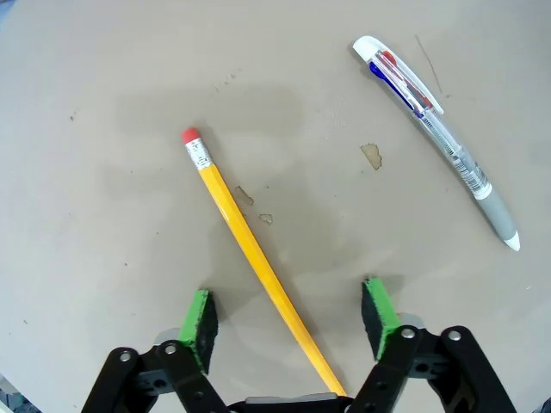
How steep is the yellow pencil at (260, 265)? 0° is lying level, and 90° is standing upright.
0°
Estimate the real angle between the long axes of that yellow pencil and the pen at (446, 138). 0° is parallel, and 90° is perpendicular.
20°
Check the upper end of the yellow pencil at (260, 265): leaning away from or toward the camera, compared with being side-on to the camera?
toward the camera
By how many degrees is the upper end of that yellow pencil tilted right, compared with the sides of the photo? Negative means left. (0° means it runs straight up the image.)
-30
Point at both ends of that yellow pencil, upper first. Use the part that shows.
(186, 129) and (340, 397)
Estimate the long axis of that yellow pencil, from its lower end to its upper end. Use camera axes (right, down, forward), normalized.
(-0.44, -0.86, -0.27)
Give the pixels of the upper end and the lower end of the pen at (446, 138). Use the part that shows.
(359, 37) and (515, 252)
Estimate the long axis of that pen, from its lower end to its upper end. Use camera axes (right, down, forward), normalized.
(-0.72, -0.66, -0.20)
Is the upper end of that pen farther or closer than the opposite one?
closer
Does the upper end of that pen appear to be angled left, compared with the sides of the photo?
yes
